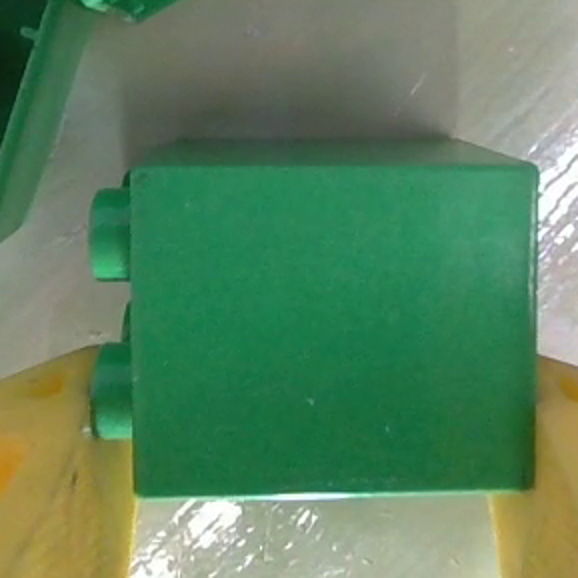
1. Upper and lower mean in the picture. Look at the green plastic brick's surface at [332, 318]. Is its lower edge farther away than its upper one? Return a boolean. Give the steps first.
Normal (right, down, forward): [0.02, 0.22, -0.97]
Result: True
